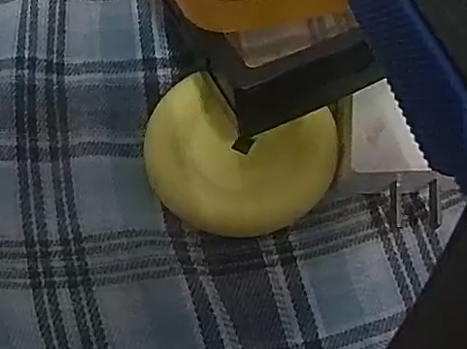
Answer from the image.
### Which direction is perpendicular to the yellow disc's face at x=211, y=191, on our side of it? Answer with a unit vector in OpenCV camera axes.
x=0.10, y=-0.30, z=-0.95

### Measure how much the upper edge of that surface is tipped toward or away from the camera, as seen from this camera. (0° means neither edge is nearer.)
away from the camera by 16°

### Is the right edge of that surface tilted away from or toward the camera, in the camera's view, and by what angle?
away from the camera by 4°

